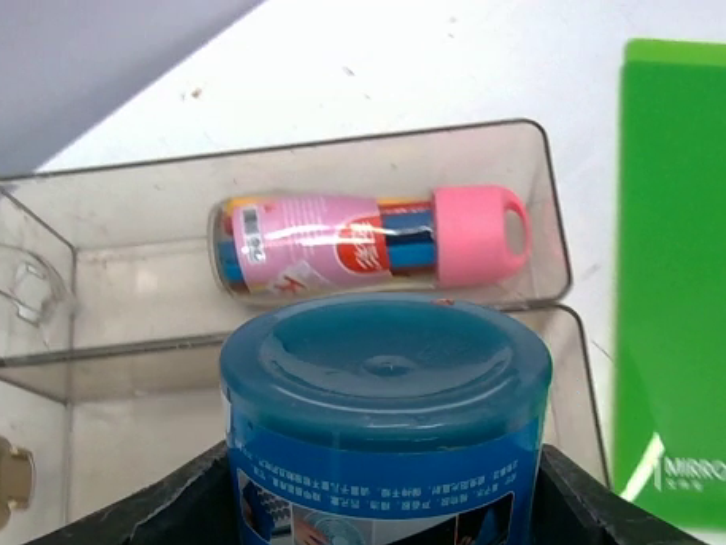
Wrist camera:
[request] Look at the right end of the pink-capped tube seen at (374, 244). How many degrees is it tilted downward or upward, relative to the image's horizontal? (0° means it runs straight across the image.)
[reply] 2 degrees upward
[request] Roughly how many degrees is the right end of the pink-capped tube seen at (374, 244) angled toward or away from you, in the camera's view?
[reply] 7 degrees toward me
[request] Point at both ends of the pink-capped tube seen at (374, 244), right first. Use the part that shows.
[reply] (533, 238) and (211, 251)
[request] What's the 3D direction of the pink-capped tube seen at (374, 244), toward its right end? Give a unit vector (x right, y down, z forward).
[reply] x=0.99, y=-0.04, z=-0.13
